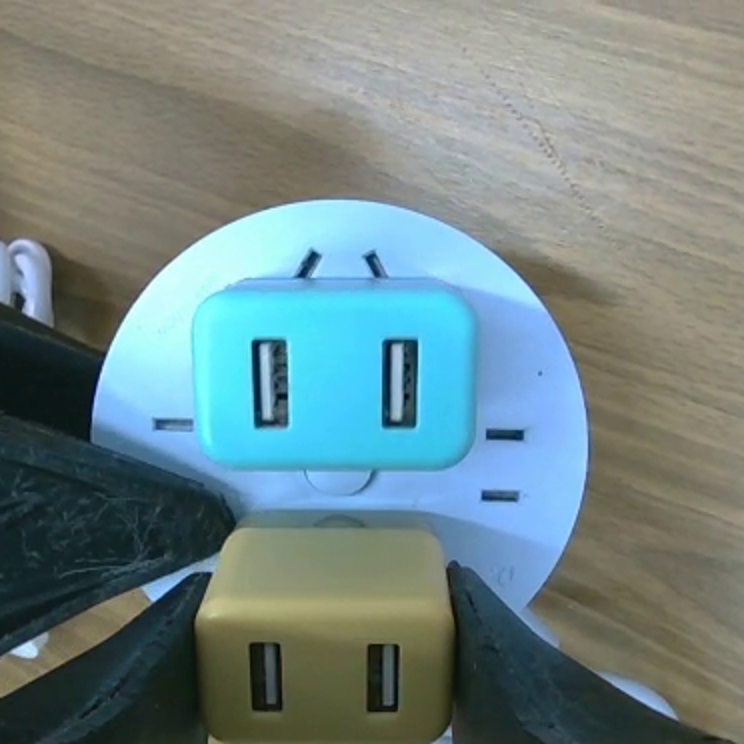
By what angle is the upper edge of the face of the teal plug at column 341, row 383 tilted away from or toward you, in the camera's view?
8 degrees toward
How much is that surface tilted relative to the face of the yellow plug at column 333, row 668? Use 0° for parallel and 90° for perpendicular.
4 degrees
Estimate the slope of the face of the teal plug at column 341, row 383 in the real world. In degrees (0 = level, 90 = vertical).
20 degrees
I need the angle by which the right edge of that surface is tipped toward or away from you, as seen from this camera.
4 degrees toward
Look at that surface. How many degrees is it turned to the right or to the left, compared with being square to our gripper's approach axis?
3 degrees left
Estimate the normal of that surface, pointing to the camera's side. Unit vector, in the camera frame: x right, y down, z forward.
[-0.04, 0.12, -0.99]
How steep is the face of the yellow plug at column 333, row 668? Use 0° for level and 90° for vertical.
23 degrees
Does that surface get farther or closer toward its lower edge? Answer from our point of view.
Farther
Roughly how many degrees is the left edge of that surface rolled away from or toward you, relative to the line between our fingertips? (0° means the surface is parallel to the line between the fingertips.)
0 degrees
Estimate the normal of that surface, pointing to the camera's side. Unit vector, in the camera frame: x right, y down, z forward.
[0.01, 0.16, -0.99]
